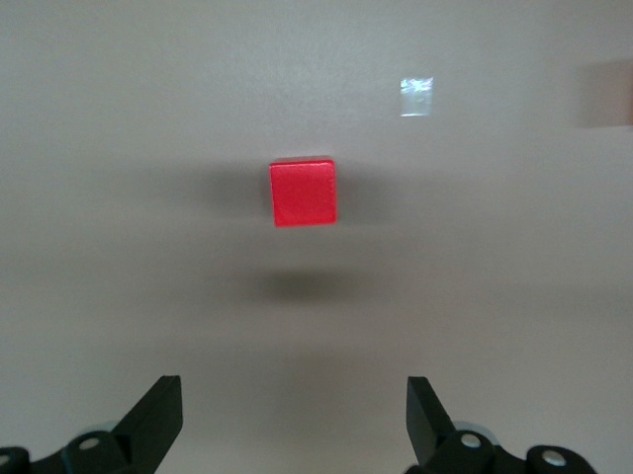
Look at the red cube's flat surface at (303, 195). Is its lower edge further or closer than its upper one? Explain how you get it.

Normal (right, down, forward): x=0.01, y=0.26, z=-0.97
Result: Further.

